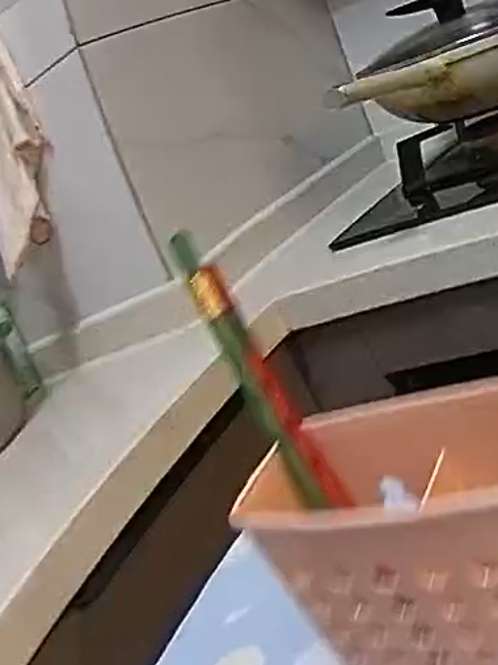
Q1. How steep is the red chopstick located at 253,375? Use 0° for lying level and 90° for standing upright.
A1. 68 deg

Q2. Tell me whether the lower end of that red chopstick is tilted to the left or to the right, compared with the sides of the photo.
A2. right

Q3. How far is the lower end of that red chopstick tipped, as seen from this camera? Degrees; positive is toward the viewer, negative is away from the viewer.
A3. 4

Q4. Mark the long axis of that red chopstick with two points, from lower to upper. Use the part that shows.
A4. 335,514 and 181,232

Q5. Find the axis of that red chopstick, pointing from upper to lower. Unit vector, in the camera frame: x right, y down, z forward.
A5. (0.49, 0.86, -0.11)

